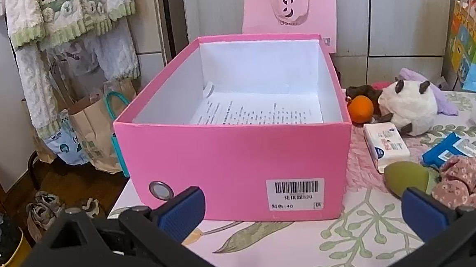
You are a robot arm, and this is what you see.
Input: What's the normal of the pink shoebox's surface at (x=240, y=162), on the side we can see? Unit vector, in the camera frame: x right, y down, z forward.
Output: x=-0.16, y=0.55, z=-0.82
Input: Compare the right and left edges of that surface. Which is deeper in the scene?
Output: Left.
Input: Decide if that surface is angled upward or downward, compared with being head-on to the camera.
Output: Down.
